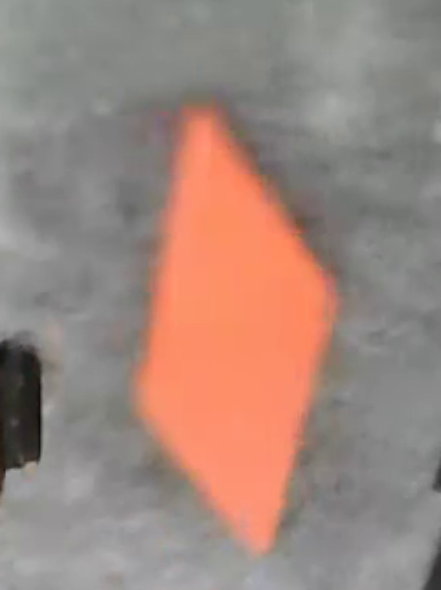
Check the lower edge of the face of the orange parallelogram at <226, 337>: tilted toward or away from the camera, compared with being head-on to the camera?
Away from the camera

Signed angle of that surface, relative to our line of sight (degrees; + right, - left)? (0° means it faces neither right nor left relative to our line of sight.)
6

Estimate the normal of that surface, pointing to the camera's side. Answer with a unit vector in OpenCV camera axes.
(0.08, 0.43, -0.90)

